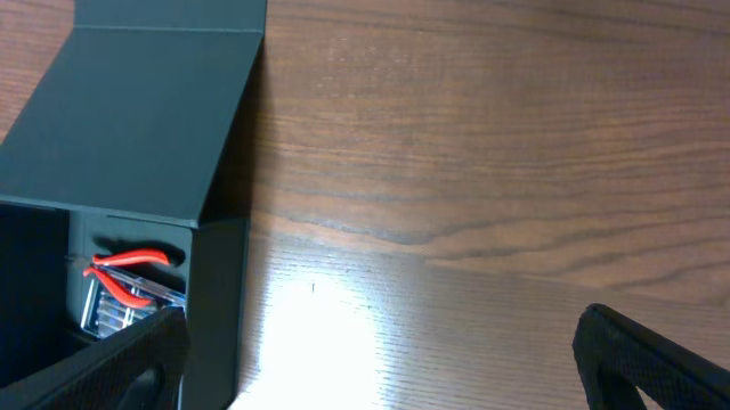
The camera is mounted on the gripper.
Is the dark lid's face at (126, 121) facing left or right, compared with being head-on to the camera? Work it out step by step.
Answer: Normal (right, down, forward): [-0.10, -0.39, -0.92]
Result: left
